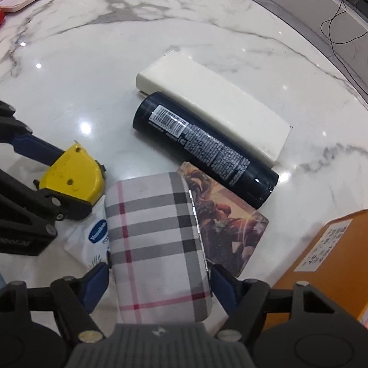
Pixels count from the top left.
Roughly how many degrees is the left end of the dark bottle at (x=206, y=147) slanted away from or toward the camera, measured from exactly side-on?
6° away

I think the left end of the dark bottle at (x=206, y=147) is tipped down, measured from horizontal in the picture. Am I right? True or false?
false

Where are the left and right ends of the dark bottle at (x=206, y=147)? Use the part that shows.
(x=141, y=103) and (x=268, y=196)

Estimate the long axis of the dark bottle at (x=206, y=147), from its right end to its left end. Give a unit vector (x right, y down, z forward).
[-0.79, -0.61, 0.07]

